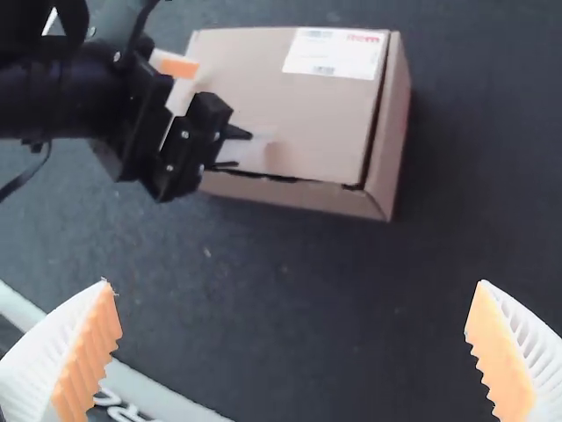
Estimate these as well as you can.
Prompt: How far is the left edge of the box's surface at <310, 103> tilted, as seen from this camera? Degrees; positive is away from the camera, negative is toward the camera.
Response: 18

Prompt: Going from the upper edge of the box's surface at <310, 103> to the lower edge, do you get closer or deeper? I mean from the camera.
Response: closer

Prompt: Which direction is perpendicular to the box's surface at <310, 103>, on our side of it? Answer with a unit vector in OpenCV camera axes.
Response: x=-0.34, y=-0.25, z=-0.91

